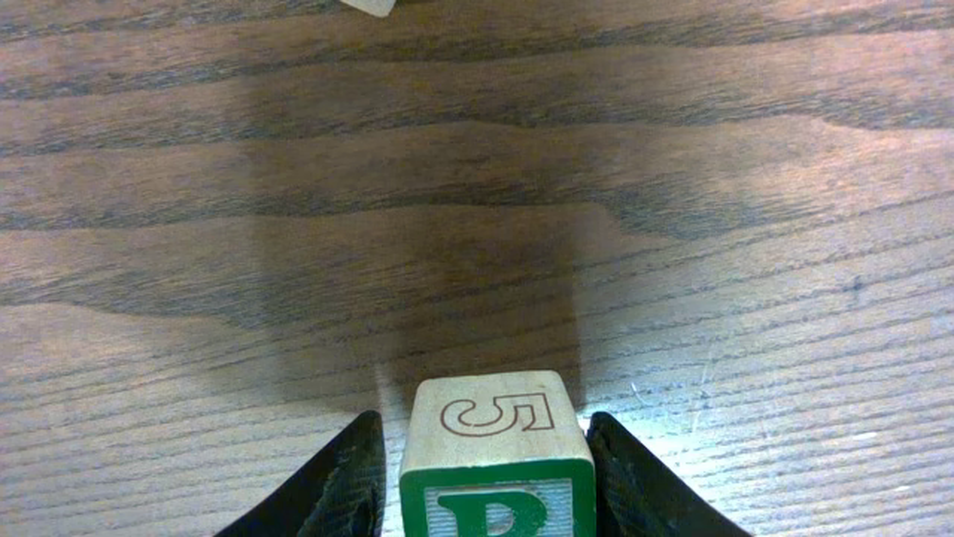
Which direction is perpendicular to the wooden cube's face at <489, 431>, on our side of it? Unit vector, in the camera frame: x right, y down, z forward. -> (-0.09, -0.95, -0.28)
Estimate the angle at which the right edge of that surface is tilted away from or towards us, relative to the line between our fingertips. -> towards by 5 deg
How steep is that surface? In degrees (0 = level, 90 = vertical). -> 87 deg
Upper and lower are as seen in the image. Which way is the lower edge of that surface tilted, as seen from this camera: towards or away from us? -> towards
